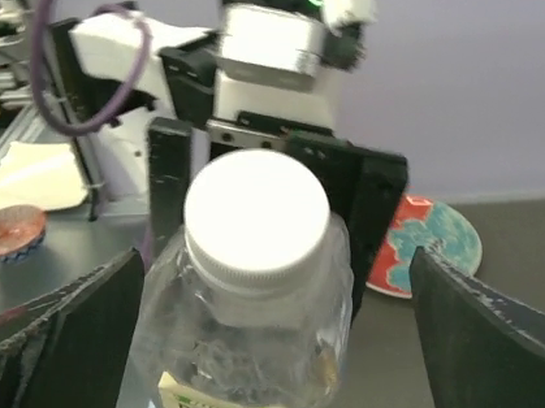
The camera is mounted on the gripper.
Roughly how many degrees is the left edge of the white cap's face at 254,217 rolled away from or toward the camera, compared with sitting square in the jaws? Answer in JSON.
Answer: {"direction": "none", "degrees": 0}
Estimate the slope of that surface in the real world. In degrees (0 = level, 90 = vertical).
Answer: 8°
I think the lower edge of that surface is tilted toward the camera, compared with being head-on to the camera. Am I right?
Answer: yes
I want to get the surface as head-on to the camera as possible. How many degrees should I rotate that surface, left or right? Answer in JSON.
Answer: {"turn": "right", "degrees": 2}
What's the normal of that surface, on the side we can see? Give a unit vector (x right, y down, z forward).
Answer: (0.00, -0.67, -0.75)
